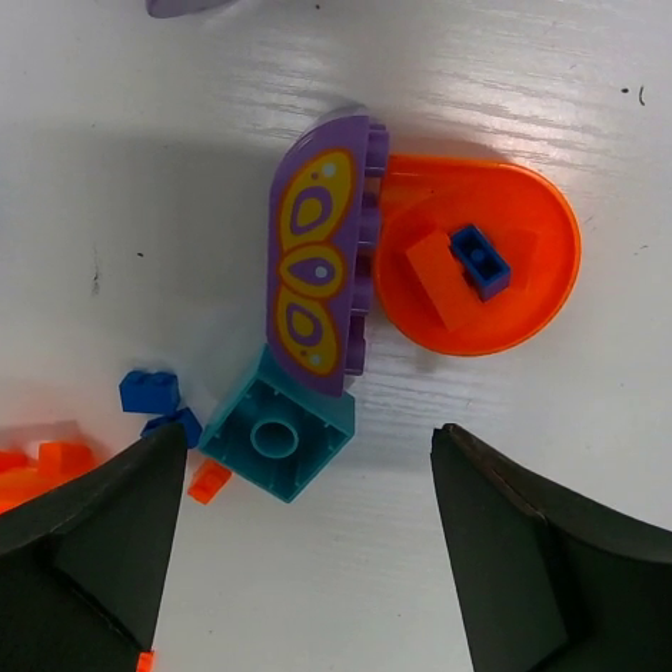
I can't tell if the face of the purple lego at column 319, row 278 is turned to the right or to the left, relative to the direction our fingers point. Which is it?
To the left.
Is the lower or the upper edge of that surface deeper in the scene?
The lower edge.
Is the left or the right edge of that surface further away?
The left edge.
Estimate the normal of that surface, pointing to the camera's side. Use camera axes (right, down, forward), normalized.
[-0.11, 0.42, -0.90]
